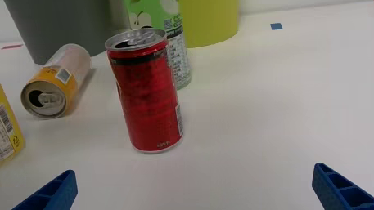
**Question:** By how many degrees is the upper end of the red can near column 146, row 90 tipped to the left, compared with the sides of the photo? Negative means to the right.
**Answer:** 12

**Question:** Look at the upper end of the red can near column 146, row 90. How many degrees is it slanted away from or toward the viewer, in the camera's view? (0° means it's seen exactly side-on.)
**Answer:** 27° toward.

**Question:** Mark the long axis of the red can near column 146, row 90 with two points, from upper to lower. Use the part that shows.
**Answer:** column 133, row 29 and column 160, row 151

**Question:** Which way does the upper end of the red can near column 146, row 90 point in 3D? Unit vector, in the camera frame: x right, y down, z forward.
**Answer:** [-0.14, -0.86, -0.49]

